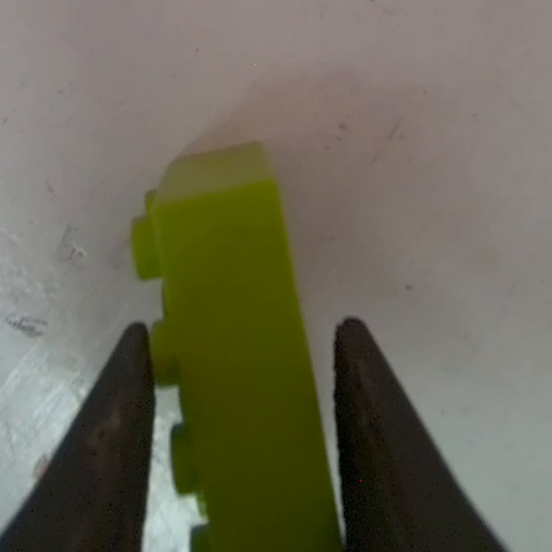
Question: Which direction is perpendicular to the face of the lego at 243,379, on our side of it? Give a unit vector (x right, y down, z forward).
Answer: x=0.10, y=0.23, z=-0.97

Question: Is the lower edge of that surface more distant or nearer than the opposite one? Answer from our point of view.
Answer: more distant

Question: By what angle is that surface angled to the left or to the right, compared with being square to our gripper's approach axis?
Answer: 1 degree right

